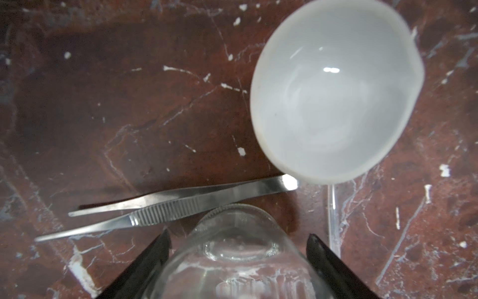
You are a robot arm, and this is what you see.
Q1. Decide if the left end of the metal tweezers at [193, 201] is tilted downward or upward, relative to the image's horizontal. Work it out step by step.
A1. Ends: left [34, 237]; right [296, 178]
Result: down

